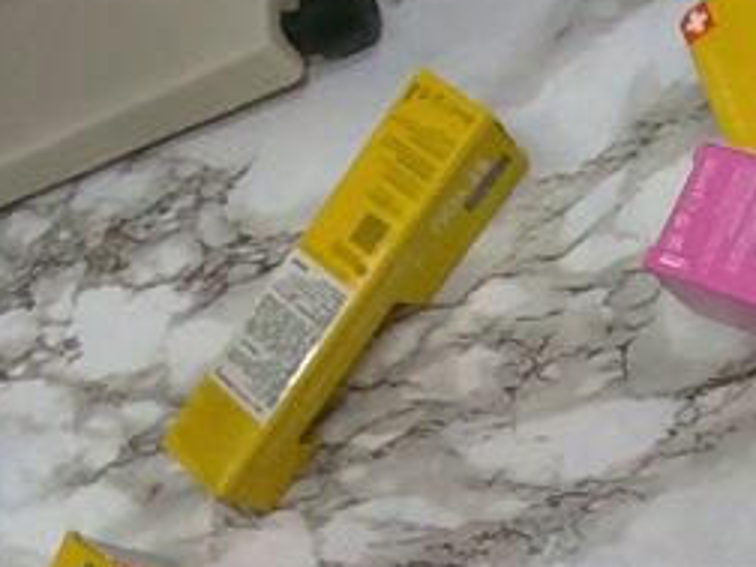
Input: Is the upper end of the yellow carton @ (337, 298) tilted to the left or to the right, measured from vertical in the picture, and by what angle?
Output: To the right by 36 degrees.
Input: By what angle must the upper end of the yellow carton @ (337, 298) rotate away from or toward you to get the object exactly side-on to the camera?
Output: Turn it away from me by 3 degrees.
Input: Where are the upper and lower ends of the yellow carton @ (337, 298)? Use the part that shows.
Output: (478, 104) and (202, 485)
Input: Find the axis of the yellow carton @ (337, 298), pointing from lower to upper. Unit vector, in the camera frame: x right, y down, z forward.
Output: (0.60, -0.80, -0.02)
